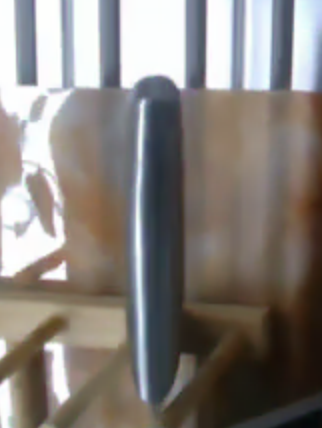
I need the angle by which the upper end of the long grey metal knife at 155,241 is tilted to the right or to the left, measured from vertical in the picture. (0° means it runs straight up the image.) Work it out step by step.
Ends: upper 157,76; lower 152,413
Result: 1 degree right
